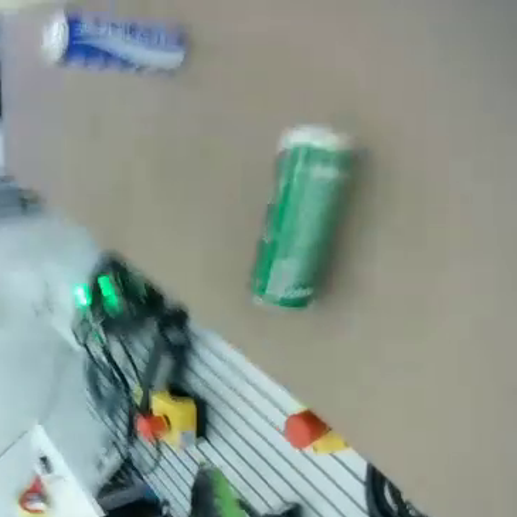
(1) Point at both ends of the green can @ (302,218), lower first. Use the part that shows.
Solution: (278,307) and (322,127)
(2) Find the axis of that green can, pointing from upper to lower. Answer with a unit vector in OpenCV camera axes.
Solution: x=-0.23, y=0.91, z=0.36
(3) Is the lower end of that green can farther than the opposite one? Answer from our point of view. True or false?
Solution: true
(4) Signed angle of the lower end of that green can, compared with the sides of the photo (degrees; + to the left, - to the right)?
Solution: 14
